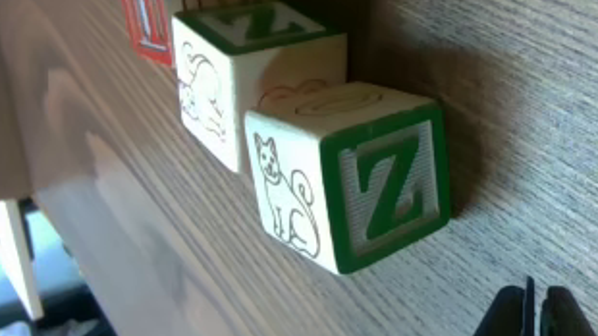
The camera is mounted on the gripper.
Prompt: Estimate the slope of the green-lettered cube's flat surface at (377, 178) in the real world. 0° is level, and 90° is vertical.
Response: 85 degrees.

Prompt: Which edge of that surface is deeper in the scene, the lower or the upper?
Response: Lower.

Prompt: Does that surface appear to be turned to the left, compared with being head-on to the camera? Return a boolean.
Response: False

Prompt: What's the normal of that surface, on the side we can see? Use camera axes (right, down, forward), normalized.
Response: (0.42, 0.26, -0.87)

